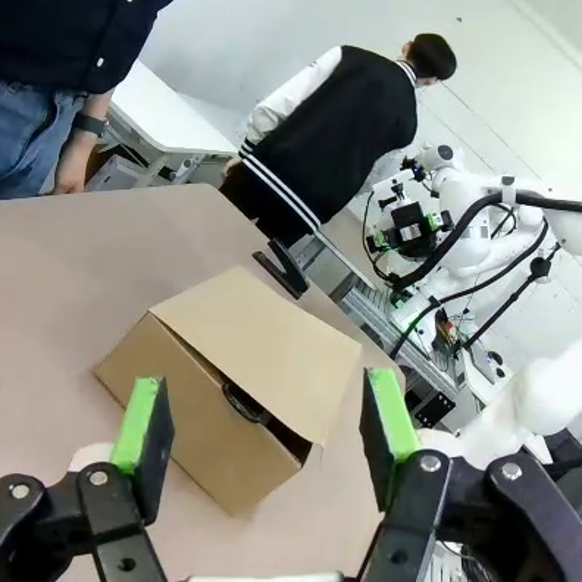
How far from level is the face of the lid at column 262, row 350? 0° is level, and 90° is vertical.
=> 2 deg
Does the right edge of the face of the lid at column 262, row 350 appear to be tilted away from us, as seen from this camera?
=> yes
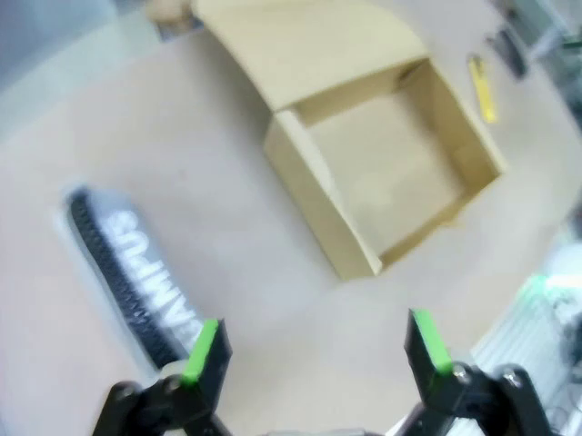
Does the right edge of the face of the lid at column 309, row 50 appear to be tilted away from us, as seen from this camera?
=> yes
